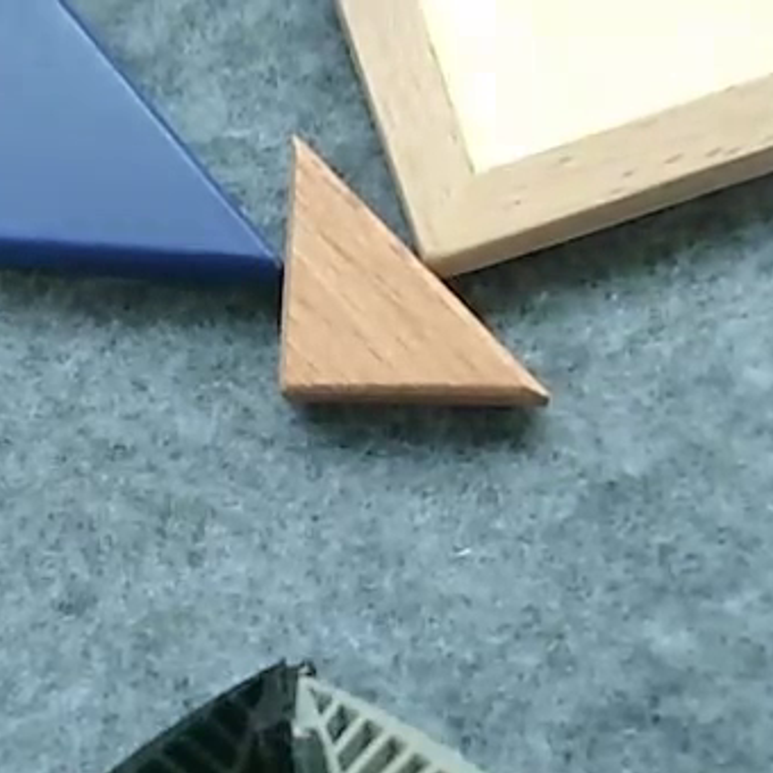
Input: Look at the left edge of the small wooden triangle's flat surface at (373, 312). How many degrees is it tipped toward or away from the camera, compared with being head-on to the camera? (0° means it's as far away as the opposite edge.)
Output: Away by 7 degrees
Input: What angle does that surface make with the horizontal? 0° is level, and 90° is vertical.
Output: 1 degree
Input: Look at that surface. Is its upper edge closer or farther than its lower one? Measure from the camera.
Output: Farther
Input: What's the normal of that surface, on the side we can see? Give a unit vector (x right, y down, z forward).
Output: [-0.10, -0.22, -0.97]
